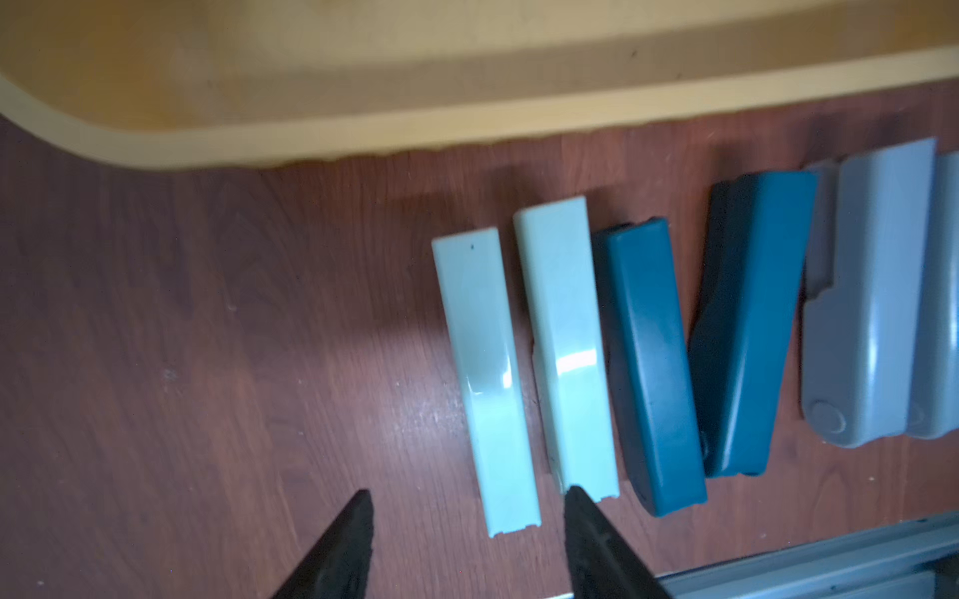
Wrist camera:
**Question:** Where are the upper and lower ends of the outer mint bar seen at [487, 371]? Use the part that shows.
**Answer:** [462, 233] and [517, 532]

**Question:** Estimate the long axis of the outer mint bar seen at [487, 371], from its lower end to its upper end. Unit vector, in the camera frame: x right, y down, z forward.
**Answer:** [-0.19, -0.96, -0.20]

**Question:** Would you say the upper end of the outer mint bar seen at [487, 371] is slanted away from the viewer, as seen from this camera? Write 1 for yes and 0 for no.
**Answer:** 0

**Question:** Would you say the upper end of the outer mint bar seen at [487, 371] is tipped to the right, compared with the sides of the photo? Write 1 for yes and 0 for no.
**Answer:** 0

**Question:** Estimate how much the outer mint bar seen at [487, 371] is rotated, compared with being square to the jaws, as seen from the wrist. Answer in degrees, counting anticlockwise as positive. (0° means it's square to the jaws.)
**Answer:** 11

